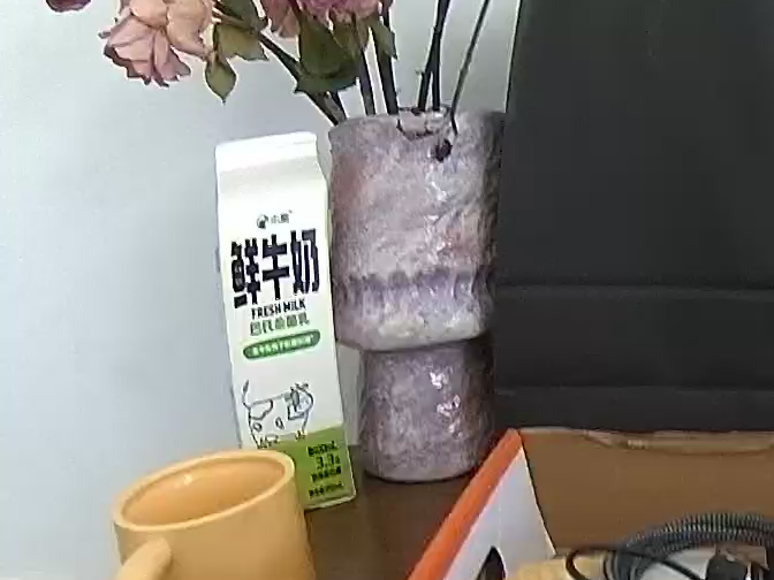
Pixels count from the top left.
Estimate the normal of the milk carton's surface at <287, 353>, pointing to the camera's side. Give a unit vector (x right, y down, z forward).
(0.25, 0.08, -0.97)
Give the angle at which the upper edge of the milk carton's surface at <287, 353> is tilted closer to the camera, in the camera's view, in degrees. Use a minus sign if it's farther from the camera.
8
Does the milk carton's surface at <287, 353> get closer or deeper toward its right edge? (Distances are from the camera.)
Deeper
